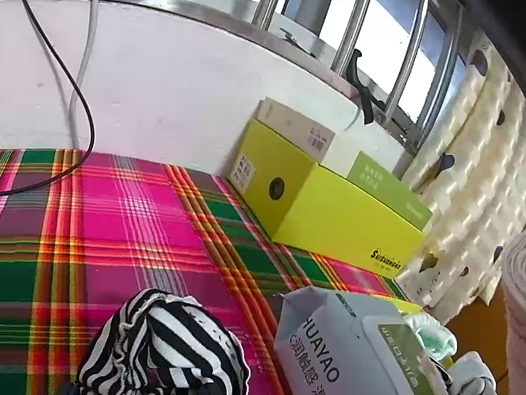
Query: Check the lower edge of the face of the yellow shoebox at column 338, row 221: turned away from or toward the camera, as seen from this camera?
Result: Away.
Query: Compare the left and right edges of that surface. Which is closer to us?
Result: Left.
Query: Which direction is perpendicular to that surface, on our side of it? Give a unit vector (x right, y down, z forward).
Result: x=0.37, y=0.52, z=-0.77
